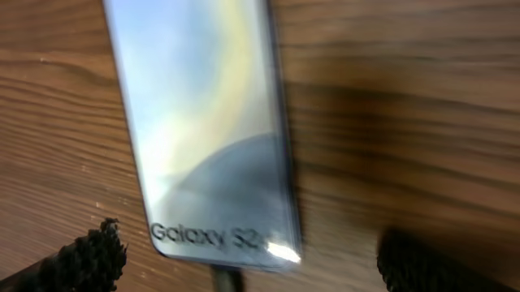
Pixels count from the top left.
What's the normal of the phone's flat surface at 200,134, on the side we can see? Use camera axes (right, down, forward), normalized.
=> (-0.32, 0.19, -0.93)
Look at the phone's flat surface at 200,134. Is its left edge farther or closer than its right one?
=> farther
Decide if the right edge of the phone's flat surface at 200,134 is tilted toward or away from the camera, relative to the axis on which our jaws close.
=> toward
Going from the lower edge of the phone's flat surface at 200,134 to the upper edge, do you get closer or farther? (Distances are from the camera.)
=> closer
